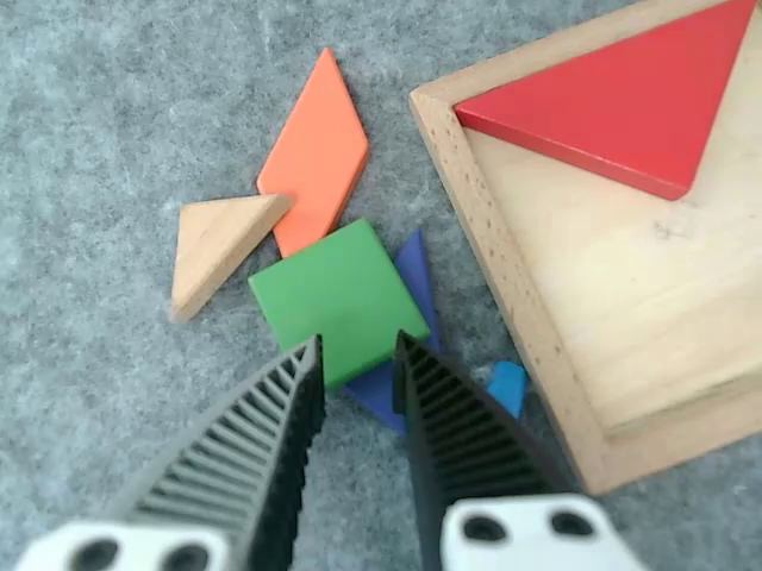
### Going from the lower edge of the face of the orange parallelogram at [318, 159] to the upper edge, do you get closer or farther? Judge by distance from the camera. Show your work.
Normal (right, down, forward): [-0.10, -0.22, -0.97]
Result: Farther.

